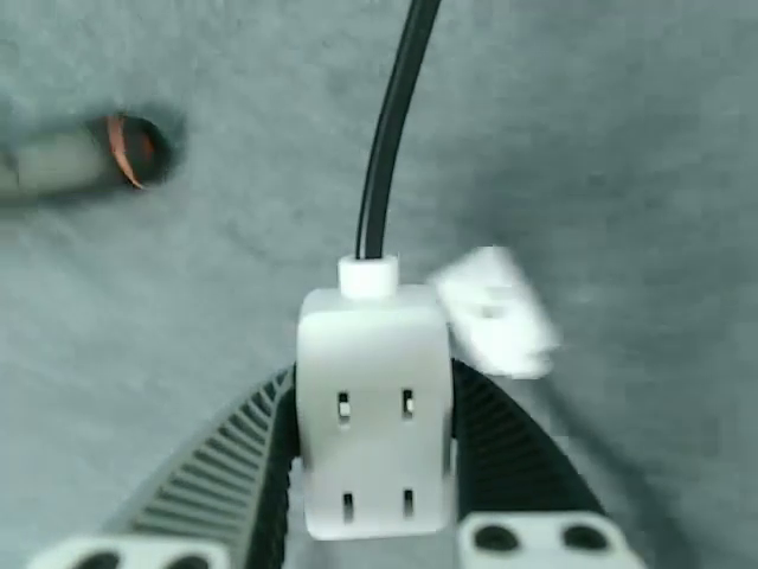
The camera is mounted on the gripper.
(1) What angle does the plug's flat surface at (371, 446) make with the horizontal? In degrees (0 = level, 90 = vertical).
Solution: 9 degrees
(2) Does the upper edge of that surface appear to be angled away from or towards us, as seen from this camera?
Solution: towards
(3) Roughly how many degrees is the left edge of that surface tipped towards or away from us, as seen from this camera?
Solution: 3 degrees towards
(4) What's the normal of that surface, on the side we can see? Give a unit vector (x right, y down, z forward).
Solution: (0.06, 0.18, -0.98)
